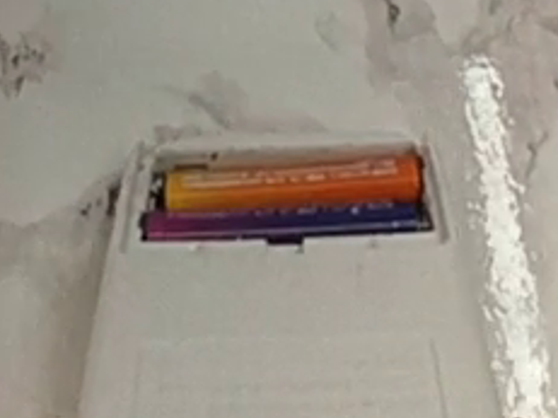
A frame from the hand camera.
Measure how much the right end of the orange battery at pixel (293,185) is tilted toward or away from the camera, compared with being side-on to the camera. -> Toward by 2 deg
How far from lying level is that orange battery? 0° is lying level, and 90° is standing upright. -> 5 deg
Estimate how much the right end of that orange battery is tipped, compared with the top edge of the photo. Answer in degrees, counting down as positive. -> -3
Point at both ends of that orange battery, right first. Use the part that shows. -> (422,177) and (164,191)
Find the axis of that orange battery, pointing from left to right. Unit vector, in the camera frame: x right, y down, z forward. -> (1.00, -0.05, -0.05)
